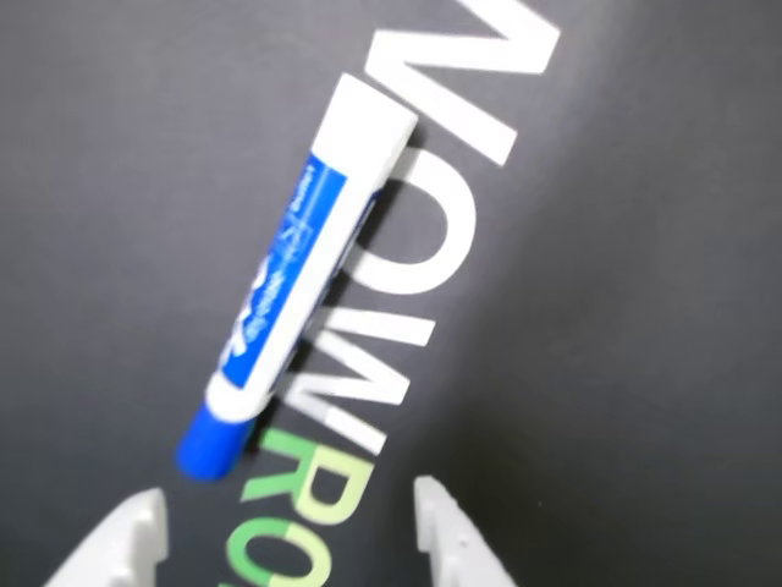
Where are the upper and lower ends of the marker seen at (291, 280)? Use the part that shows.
(381, 93) and (194, 477)

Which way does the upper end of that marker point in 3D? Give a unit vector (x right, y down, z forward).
[0.48, -0.81, -0.35]

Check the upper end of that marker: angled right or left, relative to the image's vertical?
Right.

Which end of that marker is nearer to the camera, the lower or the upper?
The upper end.

